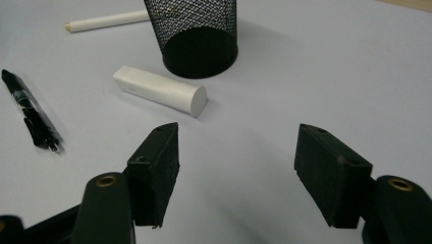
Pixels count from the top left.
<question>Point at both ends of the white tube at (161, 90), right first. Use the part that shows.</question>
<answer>(205, 104) and (113, 75)</answer>
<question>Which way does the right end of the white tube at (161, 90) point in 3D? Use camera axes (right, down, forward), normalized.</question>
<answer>(0.88, 0.31, -0.37)</answer>
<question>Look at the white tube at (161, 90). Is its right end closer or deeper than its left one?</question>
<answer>closer</answer>
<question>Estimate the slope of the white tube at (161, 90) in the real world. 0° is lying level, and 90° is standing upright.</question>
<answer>3 deg</answer>
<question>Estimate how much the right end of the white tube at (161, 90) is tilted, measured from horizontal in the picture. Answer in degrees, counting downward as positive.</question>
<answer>18</answer>
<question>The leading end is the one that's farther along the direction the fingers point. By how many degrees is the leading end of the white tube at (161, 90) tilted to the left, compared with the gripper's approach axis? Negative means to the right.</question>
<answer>63</answer>
